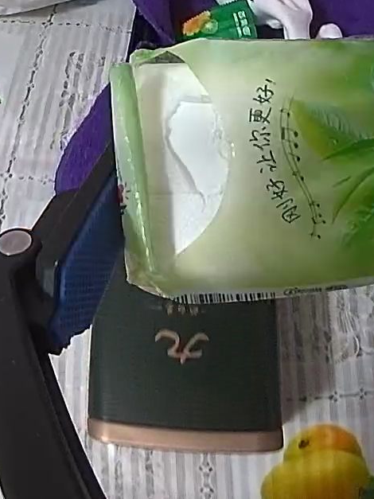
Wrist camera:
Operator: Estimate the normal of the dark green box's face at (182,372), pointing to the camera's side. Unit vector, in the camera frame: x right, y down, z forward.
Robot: (-0.07, -0.23, -0.97)
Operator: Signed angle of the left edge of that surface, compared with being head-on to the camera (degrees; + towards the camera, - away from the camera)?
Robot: -5
